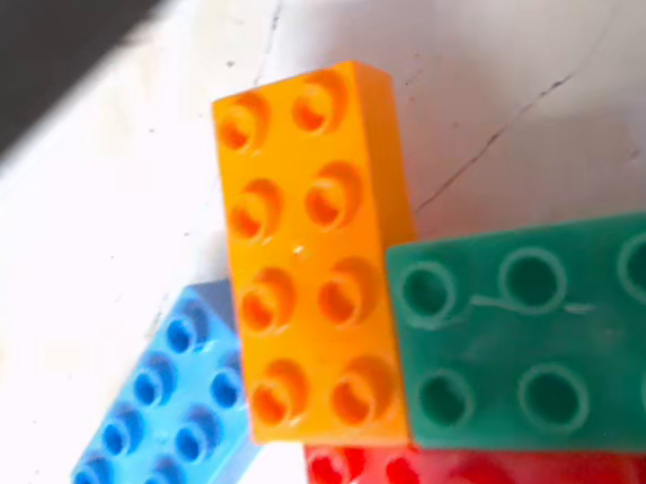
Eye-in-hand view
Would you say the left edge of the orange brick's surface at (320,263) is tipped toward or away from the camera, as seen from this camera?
Away from the camera.

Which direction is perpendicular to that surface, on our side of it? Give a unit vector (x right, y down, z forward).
x=-0.42, y=0.02, z=-0.91

